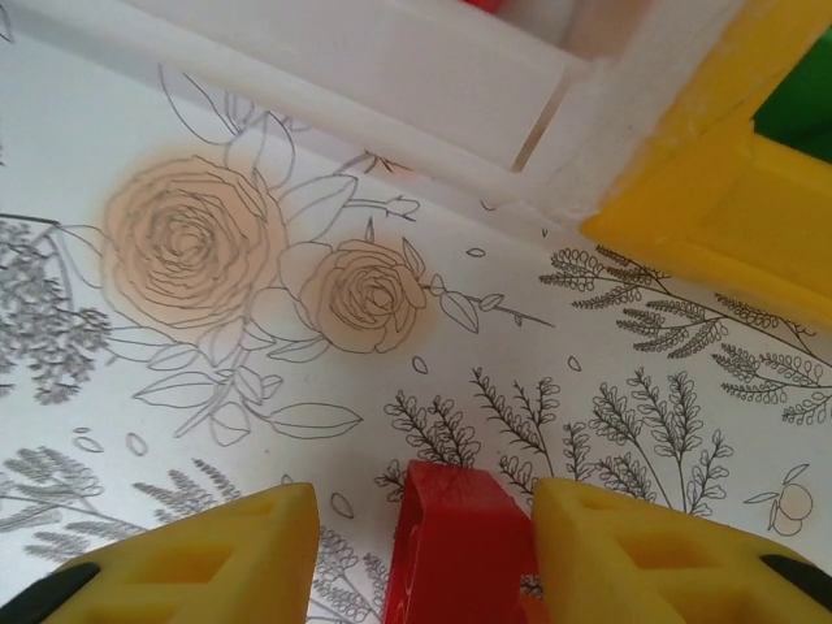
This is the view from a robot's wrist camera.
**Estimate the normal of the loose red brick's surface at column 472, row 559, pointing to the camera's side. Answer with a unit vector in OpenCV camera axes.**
x=0.11, y=-0.04, z=-0.99

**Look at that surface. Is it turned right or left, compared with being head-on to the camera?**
right

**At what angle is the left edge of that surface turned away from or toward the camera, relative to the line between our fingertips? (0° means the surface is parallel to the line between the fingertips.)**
toward by 7°

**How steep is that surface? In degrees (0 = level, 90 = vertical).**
1°

